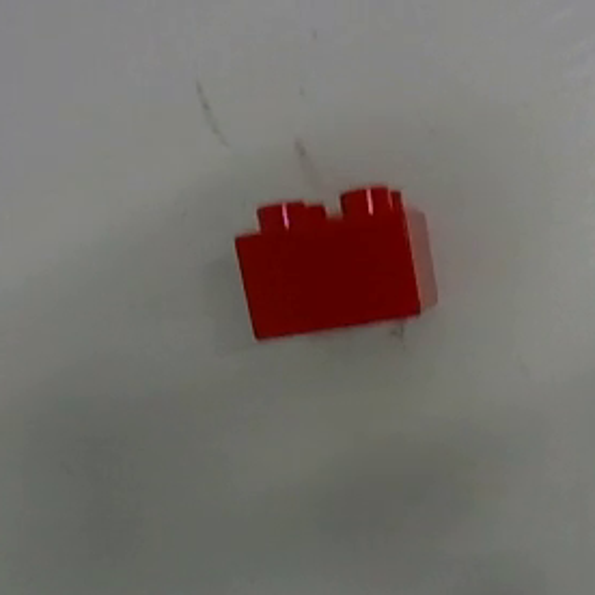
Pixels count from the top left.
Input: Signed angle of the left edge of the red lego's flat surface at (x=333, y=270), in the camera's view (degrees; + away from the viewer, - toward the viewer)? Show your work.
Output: Normal (right, down, forward): (-0.24, 0.08, -0.97)
Result: 11
